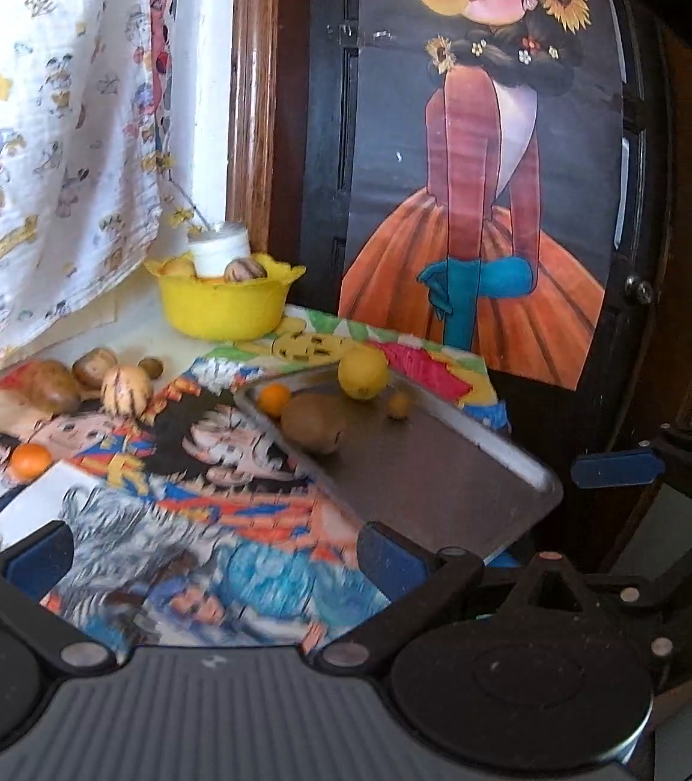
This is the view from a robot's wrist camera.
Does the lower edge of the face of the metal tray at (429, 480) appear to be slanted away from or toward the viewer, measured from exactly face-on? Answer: Toward.
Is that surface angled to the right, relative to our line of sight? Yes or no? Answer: Yes.
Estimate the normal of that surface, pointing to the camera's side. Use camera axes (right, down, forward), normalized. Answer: (0.13, -0.88, -0.45)
